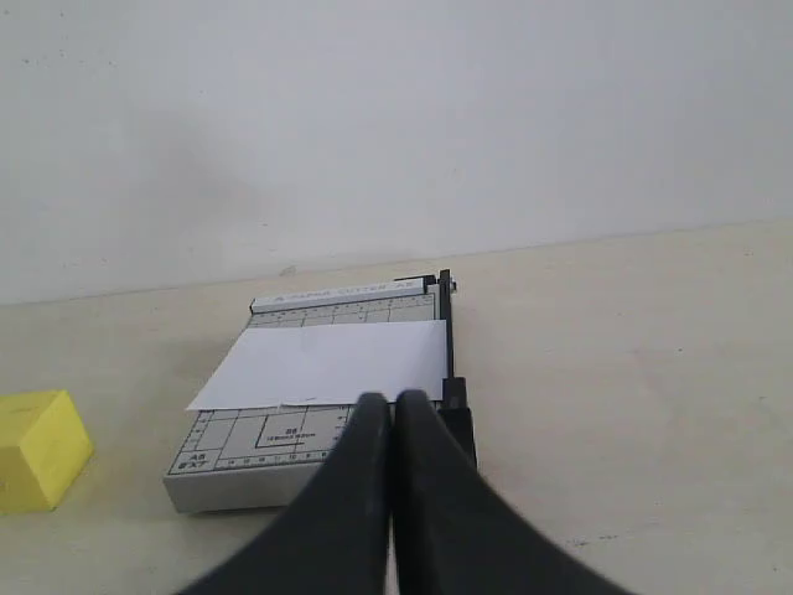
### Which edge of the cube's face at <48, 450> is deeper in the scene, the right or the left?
right

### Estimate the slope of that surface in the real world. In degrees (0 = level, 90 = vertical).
89°

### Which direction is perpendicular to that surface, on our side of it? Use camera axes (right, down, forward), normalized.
x=0.99, y=-0.11, z=-0.09

